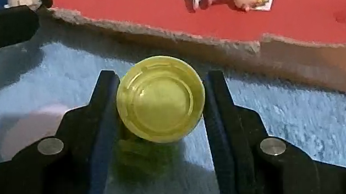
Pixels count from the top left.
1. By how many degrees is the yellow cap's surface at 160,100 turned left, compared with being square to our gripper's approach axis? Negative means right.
13
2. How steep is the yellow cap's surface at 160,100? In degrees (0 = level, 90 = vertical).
16 degrees
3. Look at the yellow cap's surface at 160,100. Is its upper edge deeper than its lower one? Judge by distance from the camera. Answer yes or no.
yes
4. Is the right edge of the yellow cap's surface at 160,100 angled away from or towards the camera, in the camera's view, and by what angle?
towards by 9 degrees
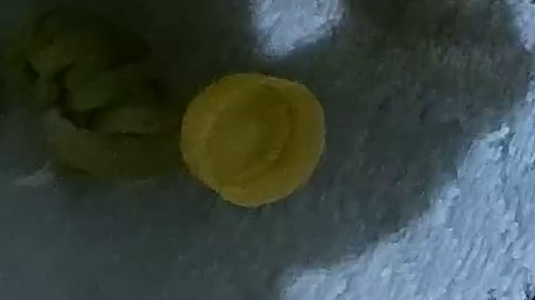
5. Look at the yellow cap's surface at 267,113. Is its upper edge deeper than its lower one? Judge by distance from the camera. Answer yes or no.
no
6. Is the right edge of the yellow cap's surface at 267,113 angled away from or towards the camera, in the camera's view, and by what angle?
away by 22 degrees
